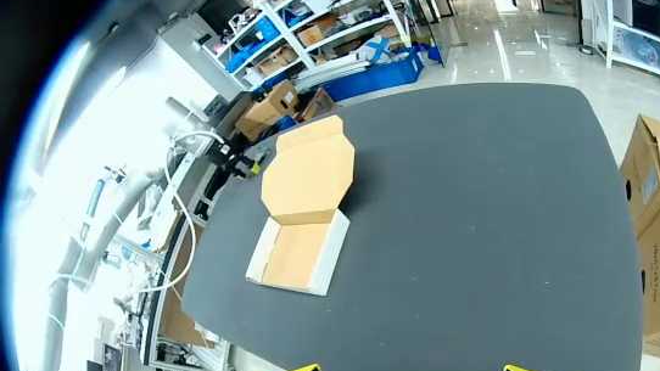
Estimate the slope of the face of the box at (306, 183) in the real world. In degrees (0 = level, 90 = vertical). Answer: 27°.
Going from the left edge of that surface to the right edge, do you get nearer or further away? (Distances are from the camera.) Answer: Nearer.
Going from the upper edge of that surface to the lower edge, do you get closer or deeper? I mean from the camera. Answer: Closer.
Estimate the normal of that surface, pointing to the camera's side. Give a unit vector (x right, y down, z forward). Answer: (-0.64, -0.18, -0.74)
